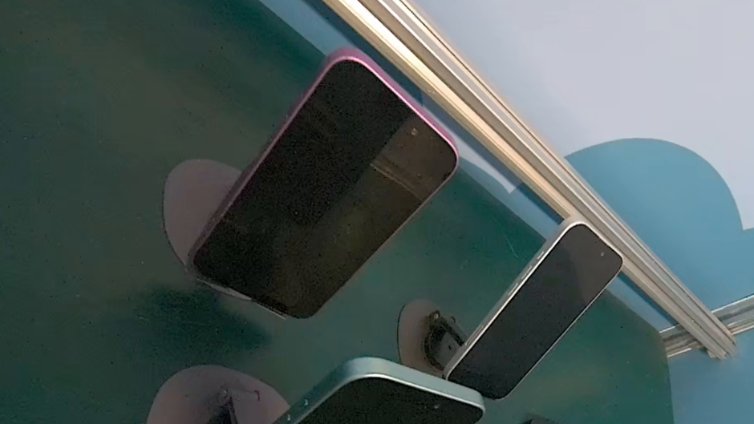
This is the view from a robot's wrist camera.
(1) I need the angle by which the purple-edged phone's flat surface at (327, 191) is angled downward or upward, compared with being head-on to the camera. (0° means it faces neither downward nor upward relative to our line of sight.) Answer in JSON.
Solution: {"direction": "down", "degrees": 37}
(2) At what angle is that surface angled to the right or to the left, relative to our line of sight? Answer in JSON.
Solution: {"direction": "left", "degrees": 4}
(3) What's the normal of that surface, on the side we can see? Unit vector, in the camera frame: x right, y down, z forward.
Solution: [0.00, 0.62, -0.79]
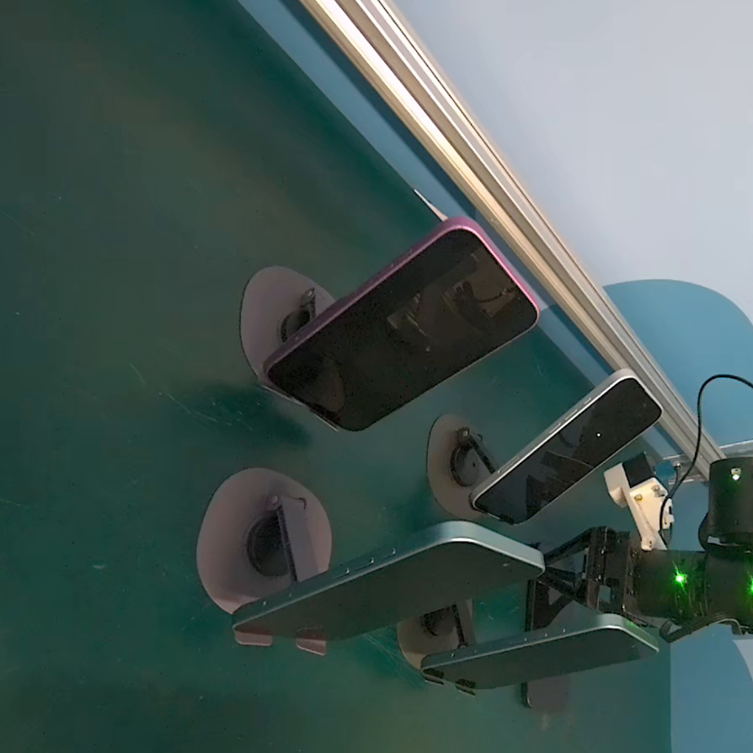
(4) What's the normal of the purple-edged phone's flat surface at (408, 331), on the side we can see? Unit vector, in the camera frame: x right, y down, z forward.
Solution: [-0.07, 0.73, -0.68]
